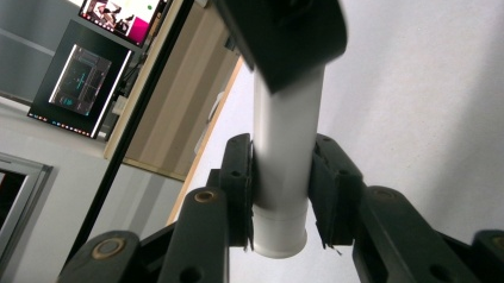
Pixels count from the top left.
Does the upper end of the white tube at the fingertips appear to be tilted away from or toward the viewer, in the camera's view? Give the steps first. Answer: Ends: upper (292, 66); lower (275, 257)
Axis, lower to upper (right, down, forward): [0.04, -0.94, -0.34]
Result: Toward the viewer.
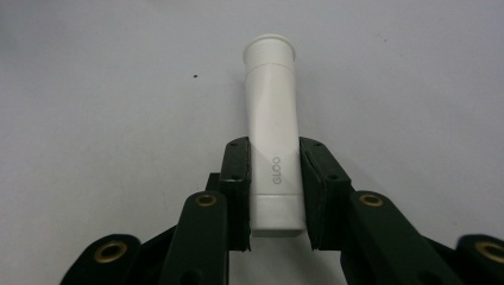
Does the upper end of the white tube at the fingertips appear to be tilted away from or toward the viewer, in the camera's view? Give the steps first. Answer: Ends: upper (266, 34); lower (280, 236)
Axis, lower to upper (right, down, forward): [-0.04, -0.93, 0.37]
Result: Away from the viewer.
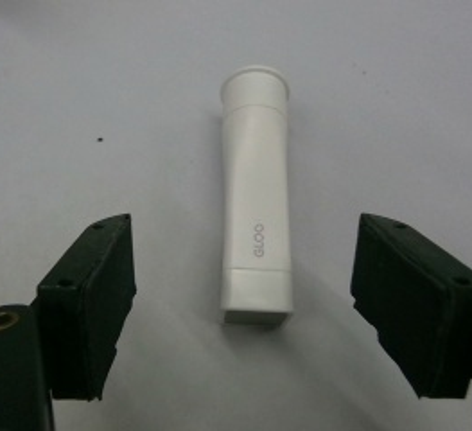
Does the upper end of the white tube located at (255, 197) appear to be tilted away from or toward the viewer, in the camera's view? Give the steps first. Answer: Ends: upper (253, 67); lower (257, 323)
Axis, lower to upper (right, down, forward): [0.01, -0.89, 0.46]
Result: Away from the viewer.
